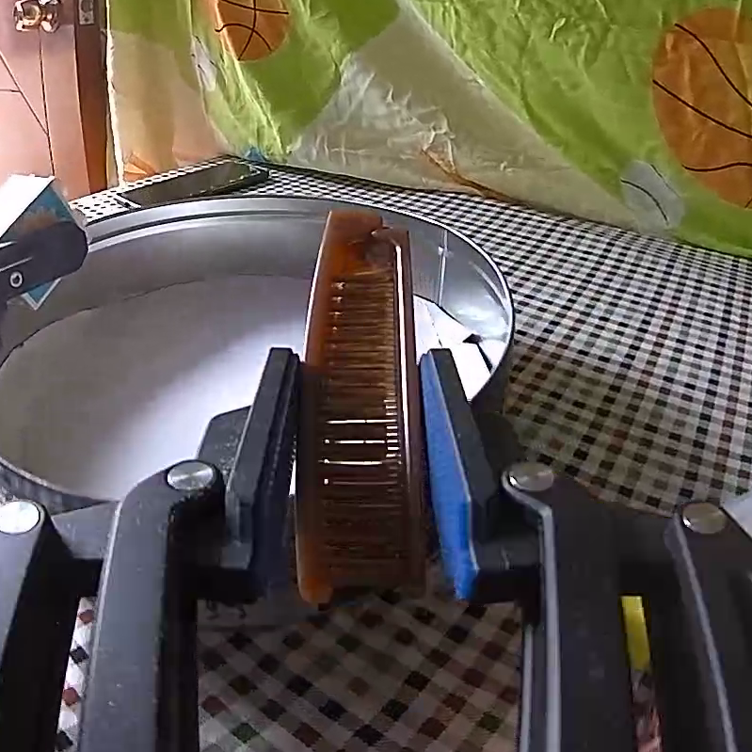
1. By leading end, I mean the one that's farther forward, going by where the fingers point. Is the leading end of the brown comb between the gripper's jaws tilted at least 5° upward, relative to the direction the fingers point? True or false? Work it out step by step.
Ends: upper (364, 210); lower (358, 604)
Axis, lower to upper (right, down, forward): (0.00, -0.85, 0.53)
Fingers: (-0.03, -0.51, 0.86)
Result: True.
